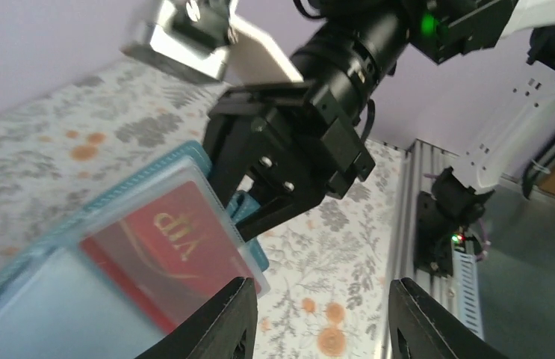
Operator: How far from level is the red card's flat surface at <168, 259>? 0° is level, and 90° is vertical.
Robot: 61°
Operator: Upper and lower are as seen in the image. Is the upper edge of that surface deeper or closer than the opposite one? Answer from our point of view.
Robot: closer
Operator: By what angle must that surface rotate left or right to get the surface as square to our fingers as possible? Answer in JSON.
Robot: {"turn": "left", "degrees": 33}
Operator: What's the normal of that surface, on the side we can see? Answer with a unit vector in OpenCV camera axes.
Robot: [0.43, 0.27, -0.86]
